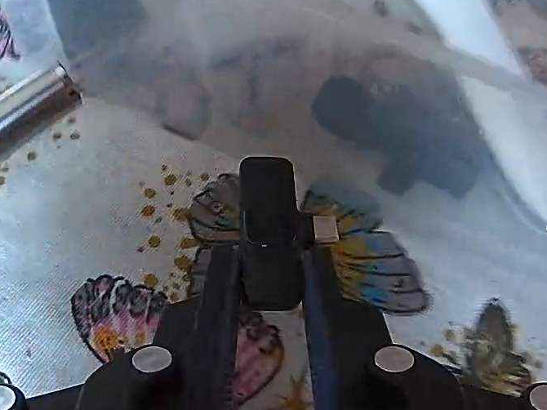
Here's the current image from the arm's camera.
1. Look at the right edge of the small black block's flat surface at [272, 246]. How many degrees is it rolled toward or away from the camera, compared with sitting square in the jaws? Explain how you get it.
Normal (right, down, forward): x=0.03, y=-0.61, z=-0.79
Line between the fingertips: x=1.00, y=0.00, z=0.02
Result: 1 deg away
